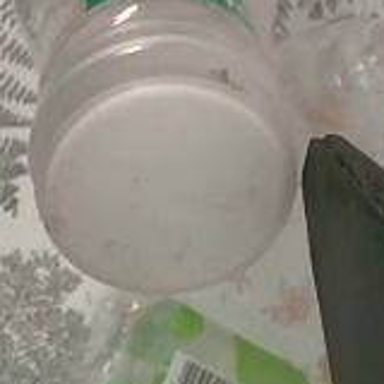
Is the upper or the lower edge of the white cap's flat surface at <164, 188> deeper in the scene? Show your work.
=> Normal (right, down, forward): (0.16, 0.54, -0.83)
Result: lower
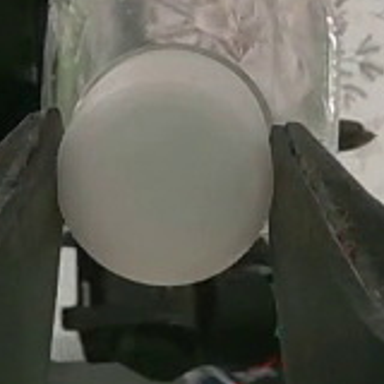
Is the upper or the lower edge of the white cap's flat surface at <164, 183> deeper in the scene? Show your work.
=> Normal (right, down, forward): (0.01, 0.34, -0.94)
Result: lower
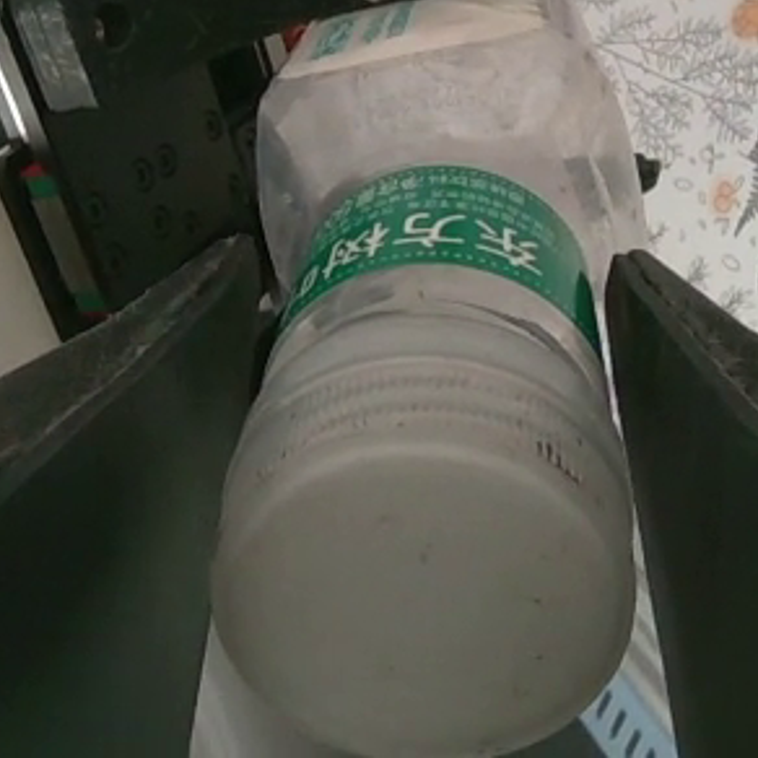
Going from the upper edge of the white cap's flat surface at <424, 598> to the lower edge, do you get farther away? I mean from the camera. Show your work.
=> Normal (right, down, forward): (-0.15, 0.51, -0.85)
Result: yes
